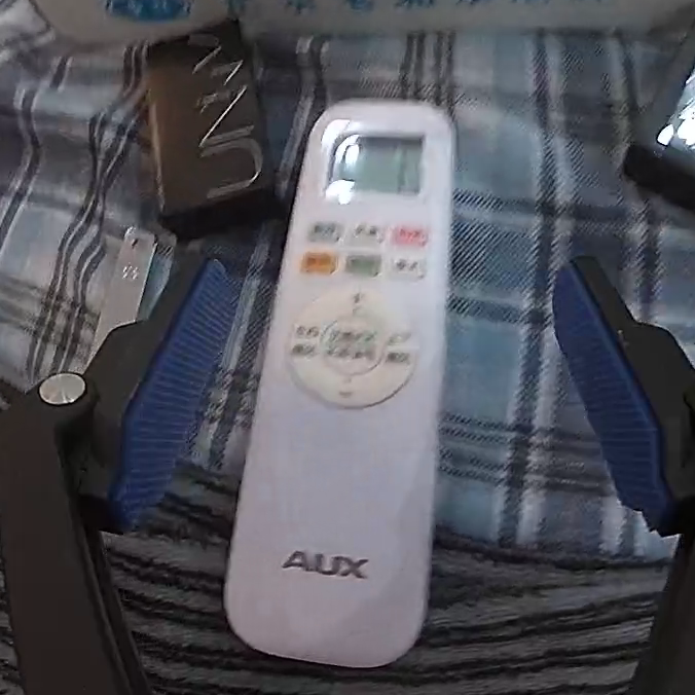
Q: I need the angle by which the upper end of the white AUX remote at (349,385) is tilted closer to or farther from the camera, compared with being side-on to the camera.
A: Farther by 19°.
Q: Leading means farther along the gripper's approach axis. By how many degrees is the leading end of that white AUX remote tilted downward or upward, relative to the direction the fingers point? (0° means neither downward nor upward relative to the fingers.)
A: Up by 34°.
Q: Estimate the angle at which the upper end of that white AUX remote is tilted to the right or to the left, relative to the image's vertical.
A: Right by 7°.
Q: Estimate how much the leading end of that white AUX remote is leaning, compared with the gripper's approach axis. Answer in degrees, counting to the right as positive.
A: 6
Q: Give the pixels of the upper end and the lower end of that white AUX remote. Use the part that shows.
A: (383,99) and (316,663)
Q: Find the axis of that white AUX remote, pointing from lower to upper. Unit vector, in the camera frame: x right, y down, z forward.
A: x=0.12, y=-0.94, z=0.32
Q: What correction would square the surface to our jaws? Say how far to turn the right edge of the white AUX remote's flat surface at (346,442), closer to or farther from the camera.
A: Turn it farther from the camera by 5°.
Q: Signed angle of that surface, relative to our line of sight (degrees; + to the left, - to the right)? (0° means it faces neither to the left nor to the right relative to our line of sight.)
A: 8
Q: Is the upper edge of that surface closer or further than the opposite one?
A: Further.
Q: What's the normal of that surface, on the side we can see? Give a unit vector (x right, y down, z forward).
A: x=-0.13, y=-0.34, z=-0.93
